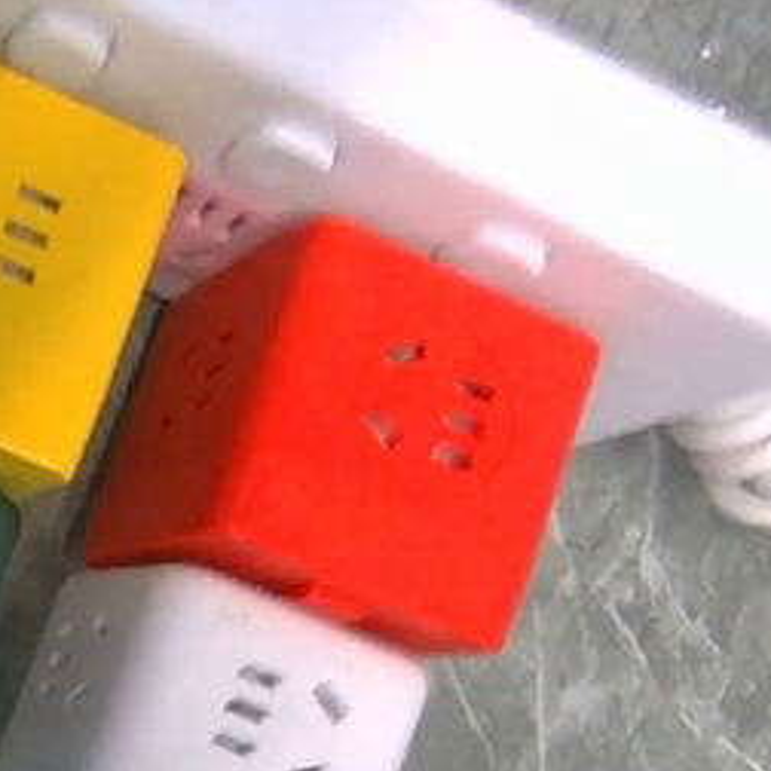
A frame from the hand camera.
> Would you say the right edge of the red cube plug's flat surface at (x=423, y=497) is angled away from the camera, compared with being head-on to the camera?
yes
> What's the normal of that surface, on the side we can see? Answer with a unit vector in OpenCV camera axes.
x=0.55, y=-0.13, z=-0.83
